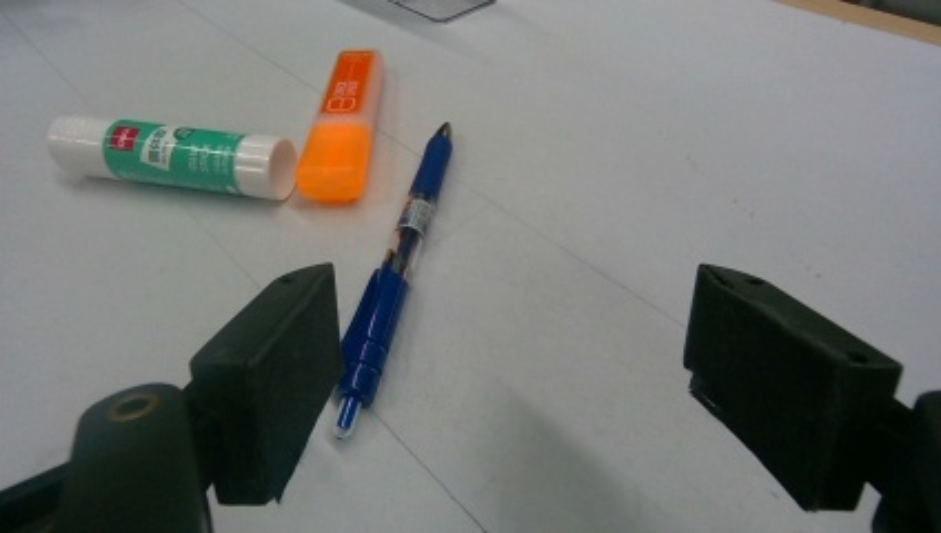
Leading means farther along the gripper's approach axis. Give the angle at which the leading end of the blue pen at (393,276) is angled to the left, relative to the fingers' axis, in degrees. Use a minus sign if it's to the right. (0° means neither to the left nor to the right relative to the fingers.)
-13
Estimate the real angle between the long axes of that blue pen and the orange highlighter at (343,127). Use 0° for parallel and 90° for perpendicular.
12 deg
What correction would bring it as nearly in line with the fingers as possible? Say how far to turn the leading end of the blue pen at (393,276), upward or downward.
turn it 33 deg downward
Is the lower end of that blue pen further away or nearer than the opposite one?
nearer
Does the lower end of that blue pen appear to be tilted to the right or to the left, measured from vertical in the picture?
to the left
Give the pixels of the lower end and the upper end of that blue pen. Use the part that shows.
(335,437) and (449,124)
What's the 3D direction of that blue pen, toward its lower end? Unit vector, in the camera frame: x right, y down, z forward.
(-0.18, 0.76, -0.62)
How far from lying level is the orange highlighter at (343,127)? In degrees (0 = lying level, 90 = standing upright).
1 deg
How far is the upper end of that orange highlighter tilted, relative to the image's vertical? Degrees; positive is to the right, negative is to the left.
15
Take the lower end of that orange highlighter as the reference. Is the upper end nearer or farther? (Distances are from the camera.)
farther
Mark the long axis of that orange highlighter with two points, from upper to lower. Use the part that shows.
(364,46) and (324,203)
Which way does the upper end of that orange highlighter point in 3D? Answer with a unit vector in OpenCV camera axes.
(-0.02, -0.76, 0.65)
